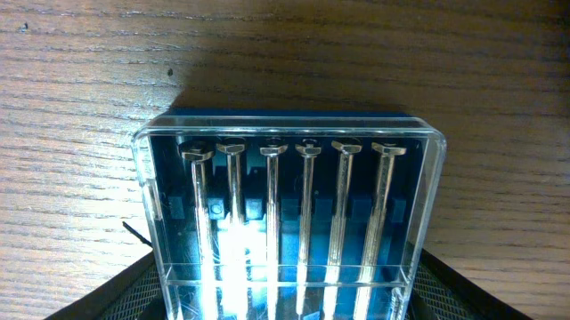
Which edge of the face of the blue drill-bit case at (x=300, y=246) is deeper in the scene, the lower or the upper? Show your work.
Normal (right, down, forward): [0.00, 0.24, -0.97]
Result: lower
